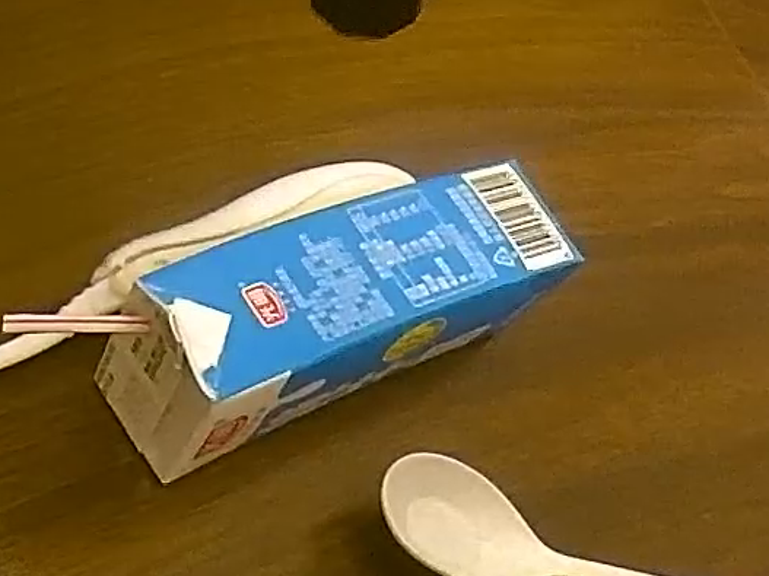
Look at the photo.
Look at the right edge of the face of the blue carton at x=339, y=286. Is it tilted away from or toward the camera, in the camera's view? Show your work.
Normal (right, down, forward): [0.40, -0.44, -0.80]
Result: away
